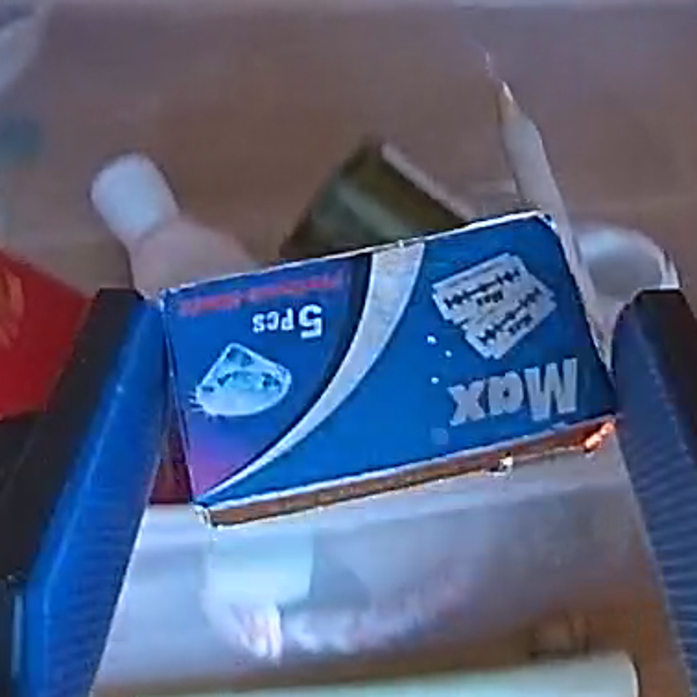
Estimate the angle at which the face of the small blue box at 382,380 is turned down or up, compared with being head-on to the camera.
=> up by 17°
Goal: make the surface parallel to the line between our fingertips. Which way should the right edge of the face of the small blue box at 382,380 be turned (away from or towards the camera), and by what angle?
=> 0°
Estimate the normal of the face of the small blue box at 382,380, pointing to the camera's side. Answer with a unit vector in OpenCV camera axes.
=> (-0.02, -0.32, -0.95)
